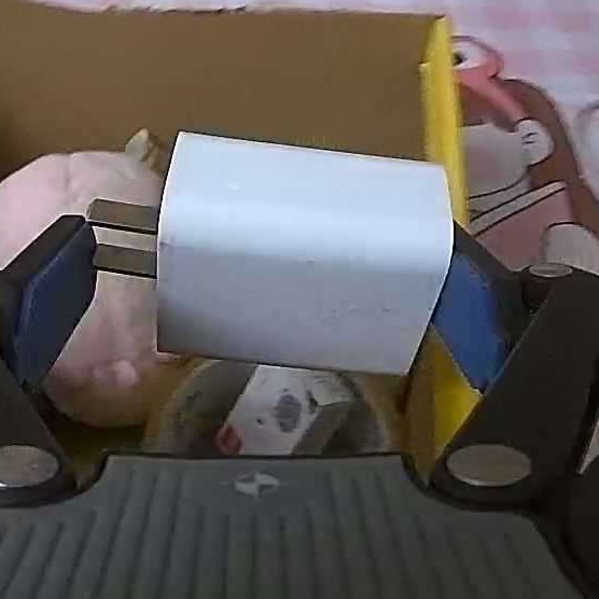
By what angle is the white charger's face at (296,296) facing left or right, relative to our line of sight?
4° left.
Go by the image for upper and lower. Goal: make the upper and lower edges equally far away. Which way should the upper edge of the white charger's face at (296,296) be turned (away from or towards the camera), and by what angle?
Turn it 42° away from the camera.
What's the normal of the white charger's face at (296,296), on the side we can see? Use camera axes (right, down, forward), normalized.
(-0.06, 0.68, -0.74)
